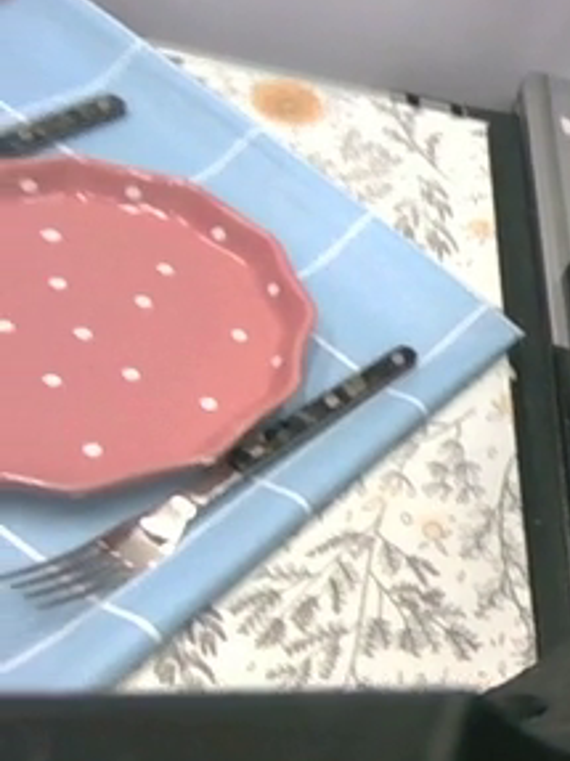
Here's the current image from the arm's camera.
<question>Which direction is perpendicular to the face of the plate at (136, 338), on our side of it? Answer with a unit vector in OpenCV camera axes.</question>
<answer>x=0.10, y=-0.61, z=-0.79</answer>
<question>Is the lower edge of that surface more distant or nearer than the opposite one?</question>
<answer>nearer</answer>
